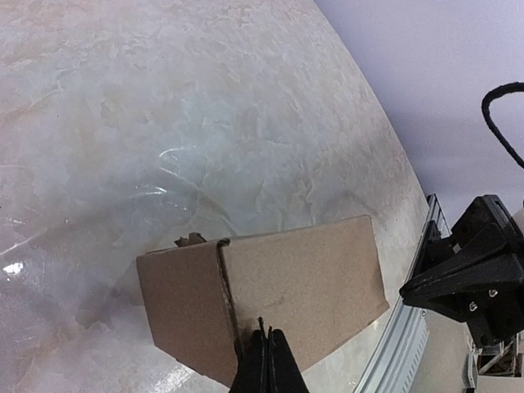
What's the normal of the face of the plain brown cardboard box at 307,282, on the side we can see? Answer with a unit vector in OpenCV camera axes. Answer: (0.62, -0.25, -0.75)
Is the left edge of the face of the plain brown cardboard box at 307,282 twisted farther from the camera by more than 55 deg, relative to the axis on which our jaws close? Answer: No
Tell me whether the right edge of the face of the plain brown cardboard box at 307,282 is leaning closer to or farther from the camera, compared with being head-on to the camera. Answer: Farther
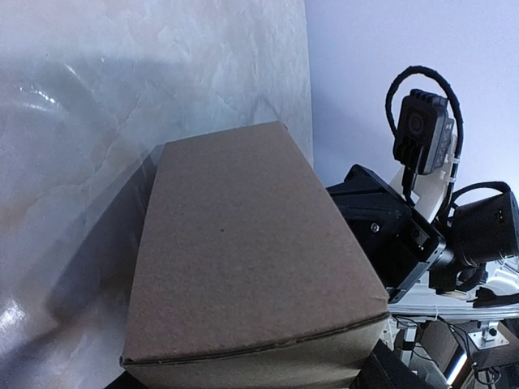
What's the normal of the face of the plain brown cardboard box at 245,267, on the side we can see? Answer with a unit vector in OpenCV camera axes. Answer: (-0.09, -0.81, -0.58)
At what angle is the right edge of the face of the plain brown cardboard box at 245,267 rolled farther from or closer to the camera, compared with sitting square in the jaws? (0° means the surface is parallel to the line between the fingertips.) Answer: 4 deg closer
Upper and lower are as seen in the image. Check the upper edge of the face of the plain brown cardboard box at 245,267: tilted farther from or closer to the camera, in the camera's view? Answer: Farther
